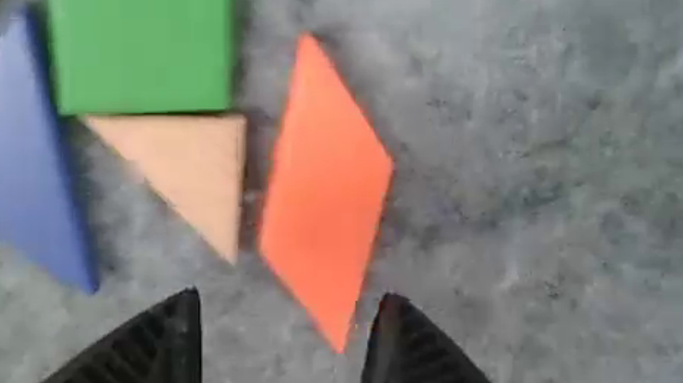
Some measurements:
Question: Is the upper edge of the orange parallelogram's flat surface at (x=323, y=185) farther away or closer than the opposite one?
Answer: Closer.

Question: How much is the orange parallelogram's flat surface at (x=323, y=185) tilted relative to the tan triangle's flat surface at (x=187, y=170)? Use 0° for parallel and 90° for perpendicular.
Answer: 3°.

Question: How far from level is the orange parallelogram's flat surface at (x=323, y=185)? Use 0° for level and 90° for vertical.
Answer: 5°.

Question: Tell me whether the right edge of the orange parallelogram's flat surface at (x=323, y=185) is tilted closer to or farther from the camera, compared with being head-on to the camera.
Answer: Farther.

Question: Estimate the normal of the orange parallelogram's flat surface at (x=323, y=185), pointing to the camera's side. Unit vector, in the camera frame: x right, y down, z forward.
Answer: (0.22, 0.31, -0.92)

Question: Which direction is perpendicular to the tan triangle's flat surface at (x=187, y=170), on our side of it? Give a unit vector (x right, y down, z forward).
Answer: (0.19, 0.35, -0.92)

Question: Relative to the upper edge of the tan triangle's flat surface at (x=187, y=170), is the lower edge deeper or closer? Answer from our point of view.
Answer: Deeper.

